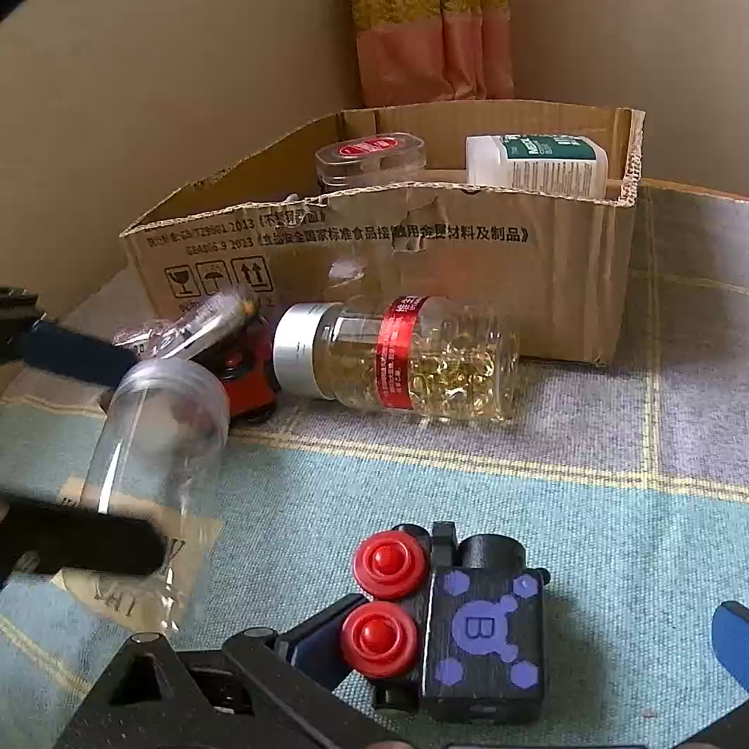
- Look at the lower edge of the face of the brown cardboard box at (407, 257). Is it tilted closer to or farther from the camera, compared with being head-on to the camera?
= farther from the camera
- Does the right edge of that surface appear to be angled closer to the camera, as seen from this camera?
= yes
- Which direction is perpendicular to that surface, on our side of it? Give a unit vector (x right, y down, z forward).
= x=-0.36, y=0.62, z=-0.70
